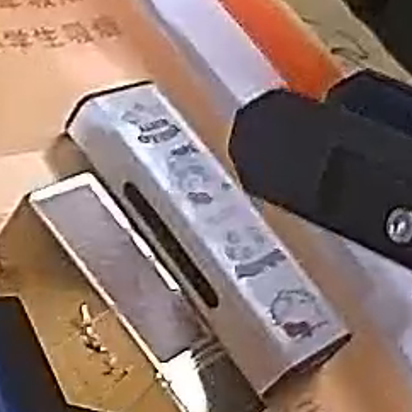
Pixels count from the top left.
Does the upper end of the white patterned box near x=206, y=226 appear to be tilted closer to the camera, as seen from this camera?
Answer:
No.
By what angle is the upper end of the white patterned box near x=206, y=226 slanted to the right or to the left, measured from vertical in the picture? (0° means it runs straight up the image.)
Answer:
Left by 37°.
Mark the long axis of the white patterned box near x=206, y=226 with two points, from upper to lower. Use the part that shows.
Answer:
x=98, y=87 and x=310, y=366
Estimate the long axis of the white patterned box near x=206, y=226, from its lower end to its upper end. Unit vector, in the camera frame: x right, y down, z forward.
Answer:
(-0.60, -0.75, 0.29)
